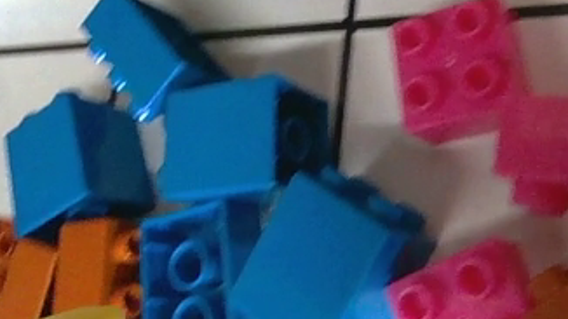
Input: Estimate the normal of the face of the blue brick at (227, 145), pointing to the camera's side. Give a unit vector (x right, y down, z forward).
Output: (-0.54, -0.17, -0.83)
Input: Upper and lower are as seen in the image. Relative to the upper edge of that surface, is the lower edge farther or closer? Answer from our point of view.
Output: Closer.
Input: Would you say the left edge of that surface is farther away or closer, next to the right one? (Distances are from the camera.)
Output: Farther away.
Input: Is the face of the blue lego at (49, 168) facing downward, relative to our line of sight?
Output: Nope.
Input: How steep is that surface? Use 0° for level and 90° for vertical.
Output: 1°.
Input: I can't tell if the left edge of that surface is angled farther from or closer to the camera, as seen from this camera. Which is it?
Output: Farther from the camera.
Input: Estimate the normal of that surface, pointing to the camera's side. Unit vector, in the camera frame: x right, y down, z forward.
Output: (-0.54, -0.19, -0.82)
